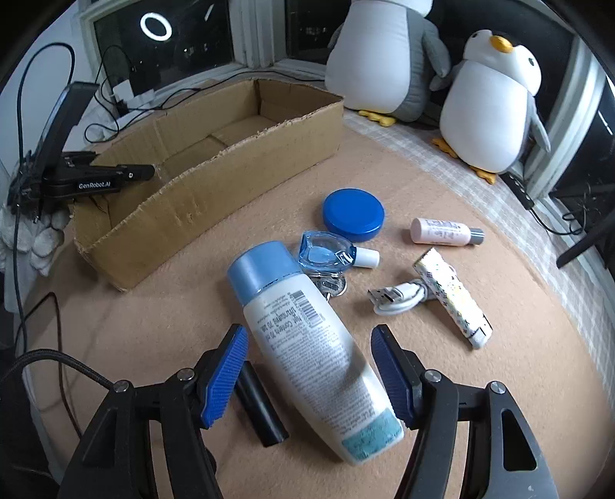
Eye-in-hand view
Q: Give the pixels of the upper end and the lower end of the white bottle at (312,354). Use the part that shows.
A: (253,247) and (378,454)
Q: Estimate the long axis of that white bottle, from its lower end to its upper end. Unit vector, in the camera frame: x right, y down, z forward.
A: (-0.50, -0.76, 0.41)
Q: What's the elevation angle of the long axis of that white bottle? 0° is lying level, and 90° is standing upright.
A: 4 degrees
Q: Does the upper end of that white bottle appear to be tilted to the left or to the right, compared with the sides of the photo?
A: to the left
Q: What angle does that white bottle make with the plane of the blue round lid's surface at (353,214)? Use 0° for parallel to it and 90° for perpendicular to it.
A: 3 degrees
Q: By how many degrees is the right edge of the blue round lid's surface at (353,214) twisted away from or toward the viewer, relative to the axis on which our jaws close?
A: 1 degree toward the viewer
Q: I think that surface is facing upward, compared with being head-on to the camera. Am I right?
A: yes
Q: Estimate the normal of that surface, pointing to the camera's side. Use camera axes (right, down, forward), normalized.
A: (-0.01, -0.52, -0.85)
